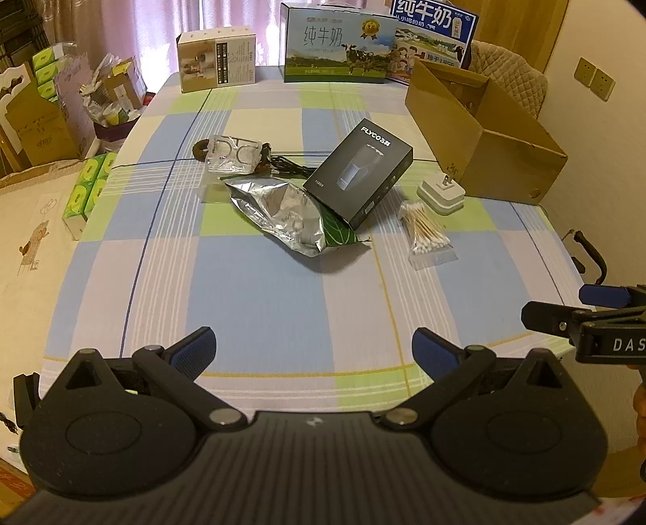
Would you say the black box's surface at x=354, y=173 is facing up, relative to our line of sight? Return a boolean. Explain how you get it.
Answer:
Normal (right, down, forward): (-0.25, -0.16, -0.96)
Result: true
